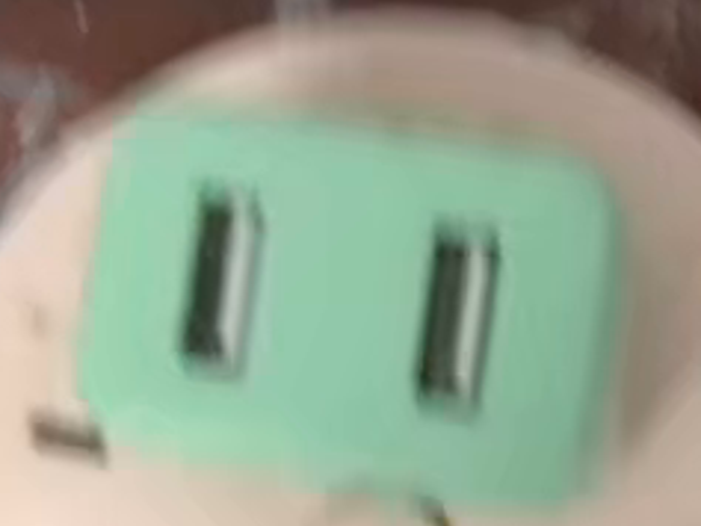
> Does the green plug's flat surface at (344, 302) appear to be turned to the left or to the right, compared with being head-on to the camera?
To the left
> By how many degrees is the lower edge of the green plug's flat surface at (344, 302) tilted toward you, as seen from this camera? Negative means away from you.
2
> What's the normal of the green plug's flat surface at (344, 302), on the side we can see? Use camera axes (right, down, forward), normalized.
x=-0.19, y=-0.05, z=-0.98
